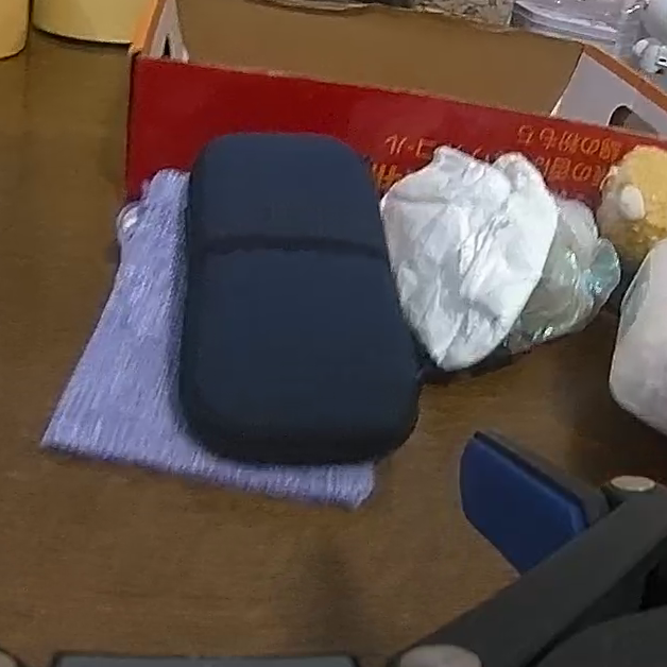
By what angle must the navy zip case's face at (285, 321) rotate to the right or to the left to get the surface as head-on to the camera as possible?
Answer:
turn it 7° left
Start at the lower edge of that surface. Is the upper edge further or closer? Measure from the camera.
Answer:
further
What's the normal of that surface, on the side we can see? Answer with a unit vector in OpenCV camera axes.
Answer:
(0.14, -0.58, -0.80)
